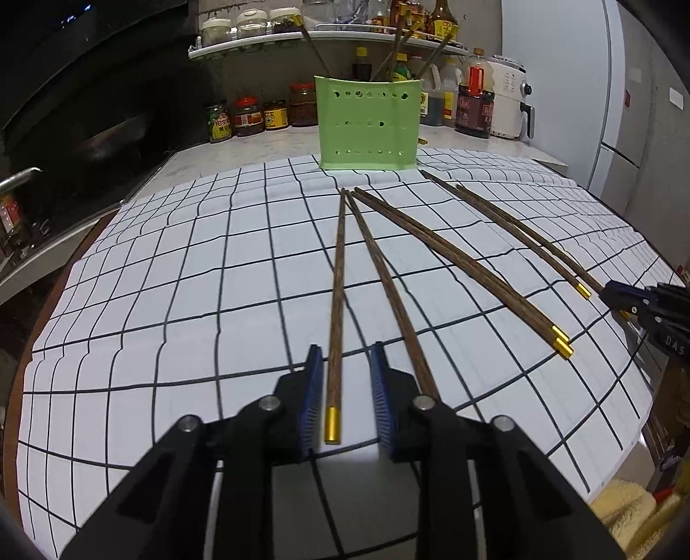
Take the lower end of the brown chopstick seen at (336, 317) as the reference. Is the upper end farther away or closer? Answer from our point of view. Farther away
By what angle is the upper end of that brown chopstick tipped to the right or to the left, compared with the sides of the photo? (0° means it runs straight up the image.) Right by 2 degrees
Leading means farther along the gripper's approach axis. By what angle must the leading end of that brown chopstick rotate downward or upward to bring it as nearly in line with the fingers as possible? Turn it down by 28 degrees
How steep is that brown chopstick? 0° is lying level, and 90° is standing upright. 1 degree
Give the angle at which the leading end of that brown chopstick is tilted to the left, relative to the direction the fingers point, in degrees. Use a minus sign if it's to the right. -1
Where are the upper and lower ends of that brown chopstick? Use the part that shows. (342, 190) and (332, 444)
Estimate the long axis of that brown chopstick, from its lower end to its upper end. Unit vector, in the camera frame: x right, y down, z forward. [0.01, -0.66, 0.75]
